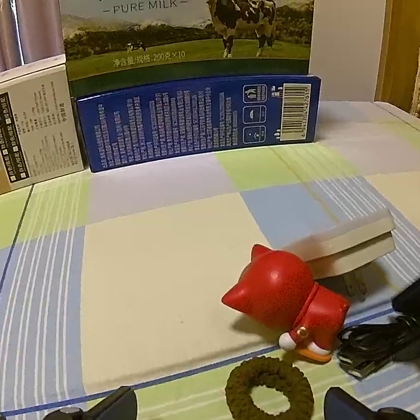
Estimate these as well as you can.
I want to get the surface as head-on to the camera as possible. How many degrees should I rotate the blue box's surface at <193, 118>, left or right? turn it 12° left
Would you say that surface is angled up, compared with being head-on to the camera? no
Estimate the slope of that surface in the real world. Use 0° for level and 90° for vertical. 88°
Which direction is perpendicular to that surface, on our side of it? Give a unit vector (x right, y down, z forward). (0.25, 0.49, -0.84)
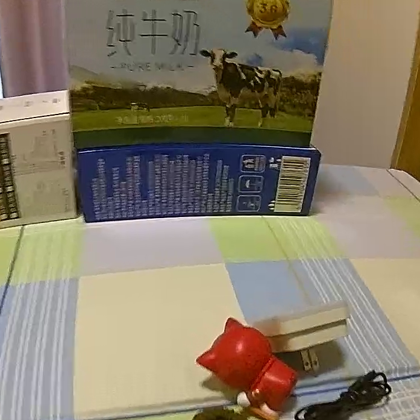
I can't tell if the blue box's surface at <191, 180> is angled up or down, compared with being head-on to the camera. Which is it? down
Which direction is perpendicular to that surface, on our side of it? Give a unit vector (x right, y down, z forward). (0.21, 0.43, -0.88)
